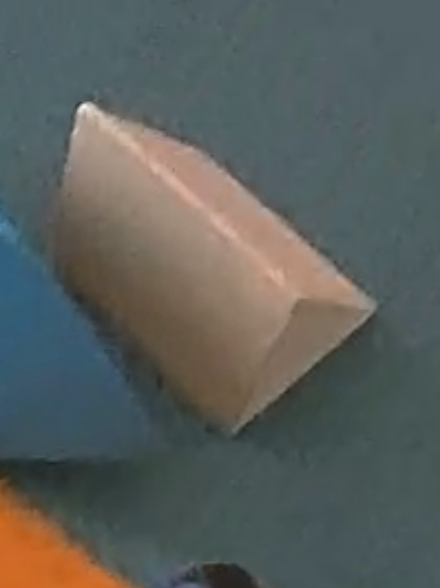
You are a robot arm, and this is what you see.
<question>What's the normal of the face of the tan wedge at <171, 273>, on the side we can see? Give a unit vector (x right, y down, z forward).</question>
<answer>(-0.58, 0.52, -0.63)</answer>
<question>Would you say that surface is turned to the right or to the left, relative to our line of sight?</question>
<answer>Left</answer>
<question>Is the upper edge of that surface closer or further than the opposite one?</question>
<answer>Closer</answer>
